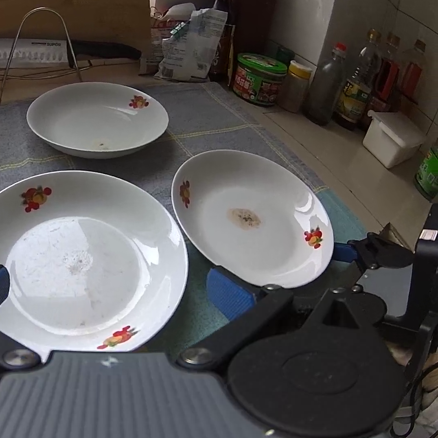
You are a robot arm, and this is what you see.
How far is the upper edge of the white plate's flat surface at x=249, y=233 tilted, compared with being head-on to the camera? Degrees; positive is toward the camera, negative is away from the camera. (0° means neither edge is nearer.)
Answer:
-41
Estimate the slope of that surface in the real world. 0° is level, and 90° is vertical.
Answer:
2°.
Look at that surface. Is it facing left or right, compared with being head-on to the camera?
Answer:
Right.
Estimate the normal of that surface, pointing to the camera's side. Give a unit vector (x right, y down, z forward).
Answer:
(0.31, -0.64, -0.70)
